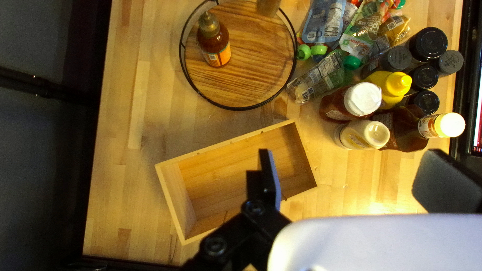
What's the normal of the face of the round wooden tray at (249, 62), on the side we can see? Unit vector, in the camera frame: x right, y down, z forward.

[-0.02, -0.03, -1.00]

